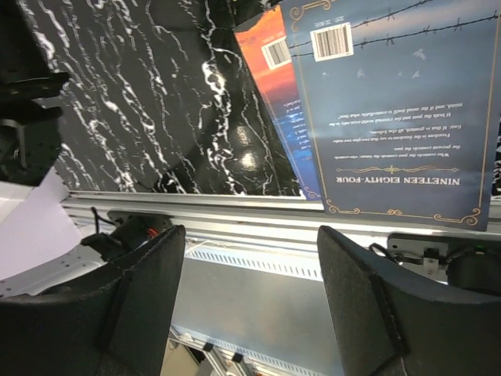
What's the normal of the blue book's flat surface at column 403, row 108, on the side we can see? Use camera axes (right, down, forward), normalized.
[-0.46, 0.55, -0.70]
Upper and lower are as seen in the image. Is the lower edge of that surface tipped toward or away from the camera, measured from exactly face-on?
Away.
